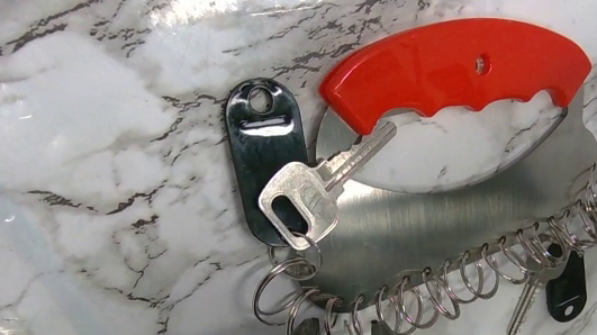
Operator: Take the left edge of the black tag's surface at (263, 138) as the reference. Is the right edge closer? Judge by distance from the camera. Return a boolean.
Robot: false
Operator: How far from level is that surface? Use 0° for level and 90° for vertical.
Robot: 7°
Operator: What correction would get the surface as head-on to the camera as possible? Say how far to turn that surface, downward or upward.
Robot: turn it 3° downward
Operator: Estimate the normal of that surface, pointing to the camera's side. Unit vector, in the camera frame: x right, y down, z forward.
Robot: x=0.33, y=0.00, z=-0.94
